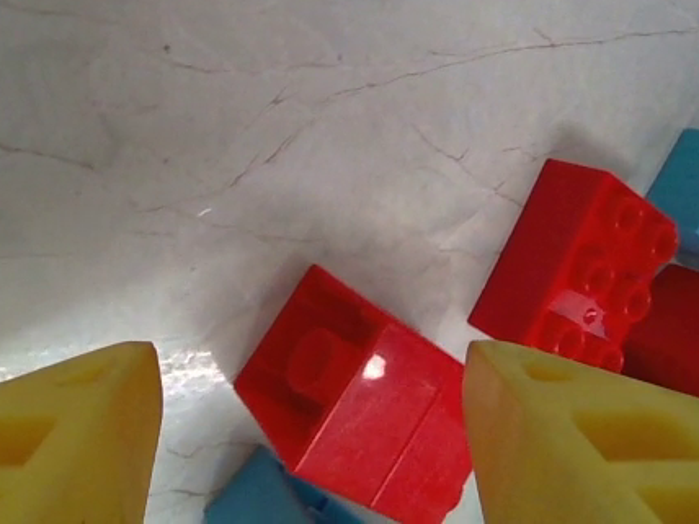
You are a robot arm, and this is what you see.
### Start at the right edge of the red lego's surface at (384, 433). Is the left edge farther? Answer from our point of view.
No.

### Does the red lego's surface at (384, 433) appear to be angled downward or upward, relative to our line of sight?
Down.

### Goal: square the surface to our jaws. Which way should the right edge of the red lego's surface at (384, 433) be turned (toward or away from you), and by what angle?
Turn it toward me by 25°.

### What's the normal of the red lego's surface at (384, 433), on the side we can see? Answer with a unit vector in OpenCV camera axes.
(0.47, 0.29, -0.83)

